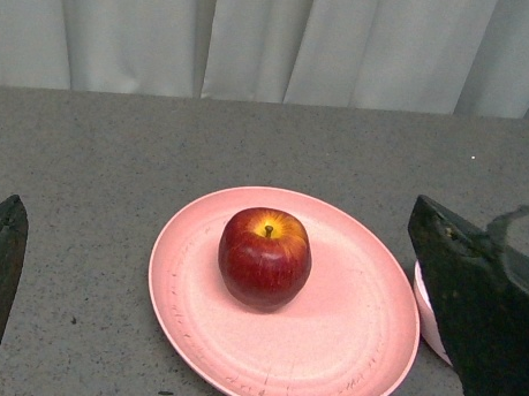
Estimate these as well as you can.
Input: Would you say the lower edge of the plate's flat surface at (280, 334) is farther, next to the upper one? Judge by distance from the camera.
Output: No
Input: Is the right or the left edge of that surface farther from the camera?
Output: Right
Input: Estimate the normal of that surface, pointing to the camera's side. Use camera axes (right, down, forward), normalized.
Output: [0.18, -0.71, -0.68]
